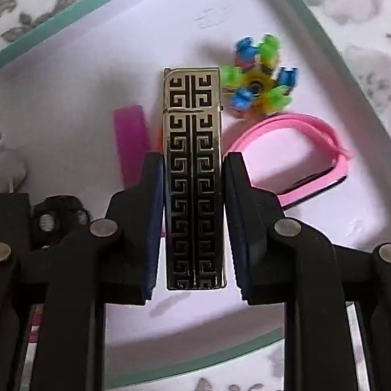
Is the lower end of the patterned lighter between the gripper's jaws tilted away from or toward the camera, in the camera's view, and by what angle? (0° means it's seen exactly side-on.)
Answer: away by 4 degrees
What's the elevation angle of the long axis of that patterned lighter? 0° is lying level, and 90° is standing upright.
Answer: 6 degrees
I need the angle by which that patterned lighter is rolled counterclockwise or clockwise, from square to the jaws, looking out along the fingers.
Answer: counterclockwise by 3 degrees
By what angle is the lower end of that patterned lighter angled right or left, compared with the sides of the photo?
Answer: right by 2 degrees
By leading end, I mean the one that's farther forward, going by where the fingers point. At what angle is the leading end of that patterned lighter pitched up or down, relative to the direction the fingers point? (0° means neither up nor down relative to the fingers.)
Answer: up by 61 degrees
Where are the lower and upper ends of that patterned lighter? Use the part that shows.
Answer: (199, 289) and (190, 68)
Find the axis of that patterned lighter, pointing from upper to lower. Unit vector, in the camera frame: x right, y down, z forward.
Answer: x=0.04, y=0.99, z=0.11
